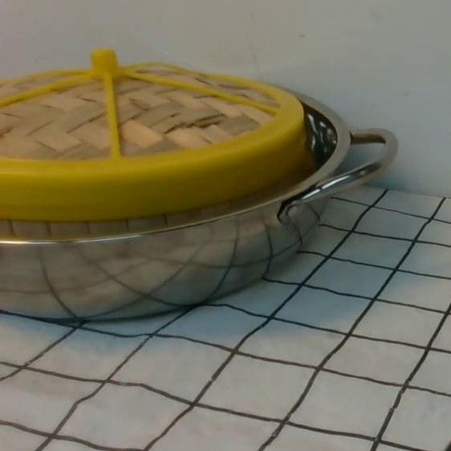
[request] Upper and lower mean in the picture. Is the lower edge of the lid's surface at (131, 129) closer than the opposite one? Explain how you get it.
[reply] Normal (right, down, forward): [-0.09, -0.89, -0.45]
Result: Yes
